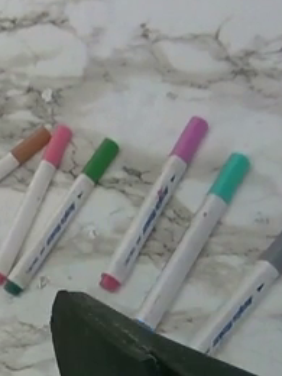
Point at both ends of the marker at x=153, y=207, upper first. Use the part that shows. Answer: x=202, y=118 and x=106, y=290
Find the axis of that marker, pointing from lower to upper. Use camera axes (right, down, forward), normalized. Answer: x=0.43, y=-0.83, z=0.36
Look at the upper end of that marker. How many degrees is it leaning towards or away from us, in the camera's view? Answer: 21 degrees away
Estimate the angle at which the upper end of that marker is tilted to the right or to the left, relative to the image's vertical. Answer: 29 degrees right
